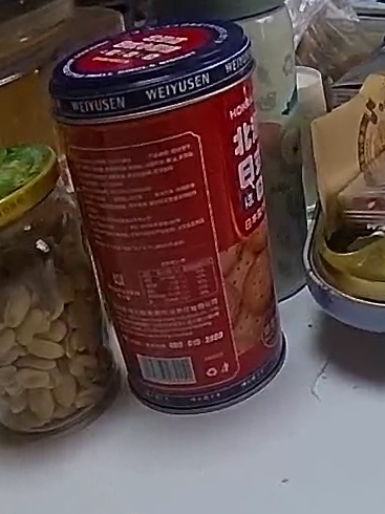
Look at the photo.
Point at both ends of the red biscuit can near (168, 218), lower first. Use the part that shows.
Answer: (207, 410) and (140, 28)
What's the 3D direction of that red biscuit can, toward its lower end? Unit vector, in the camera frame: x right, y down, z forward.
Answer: [0.17, 0.85, 0.50]
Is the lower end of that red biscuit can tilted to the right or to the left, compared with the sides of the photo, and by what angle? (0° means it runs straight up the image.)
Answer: to the right by 10 degrees
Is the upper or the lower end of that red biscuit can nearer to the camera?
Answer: the upper end
